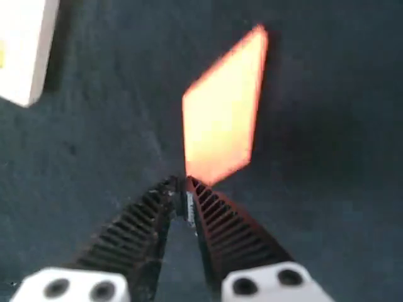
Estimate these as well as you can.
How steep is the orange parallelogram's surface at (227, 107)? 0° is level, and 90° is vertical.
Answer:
1 deg
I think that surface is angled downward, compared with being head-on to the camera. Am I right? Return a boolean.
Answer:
True
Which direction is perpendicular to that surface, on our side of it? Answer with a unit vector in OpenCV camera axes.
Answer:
[-0.10, 0.58, -0.81]
